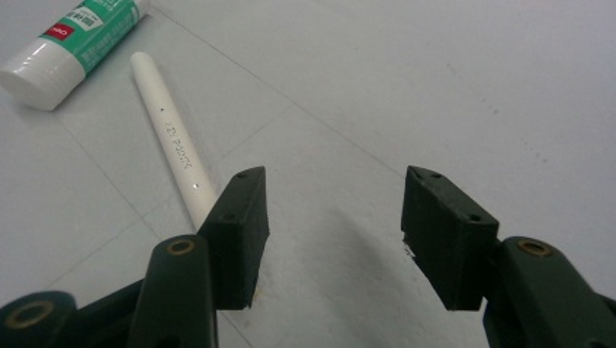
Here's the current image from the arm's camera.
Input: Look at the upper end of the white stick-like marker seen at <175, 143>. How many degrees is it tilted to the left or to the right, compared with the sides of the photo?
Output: left by 24 deg
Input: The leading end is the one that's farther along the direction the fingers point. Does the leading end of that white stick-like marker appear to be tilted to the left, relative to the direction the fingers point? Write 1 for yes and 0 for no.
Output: 1
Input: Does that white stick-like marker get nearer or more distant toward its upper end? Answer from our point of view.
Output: more distant
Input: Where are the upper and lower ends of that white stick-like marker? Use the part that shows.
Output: <136, 53> and <211, 222>
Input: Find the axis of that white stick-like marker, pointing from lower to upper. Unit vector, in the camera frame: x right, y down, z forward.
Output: (-0.50, -0.73, 0.47)
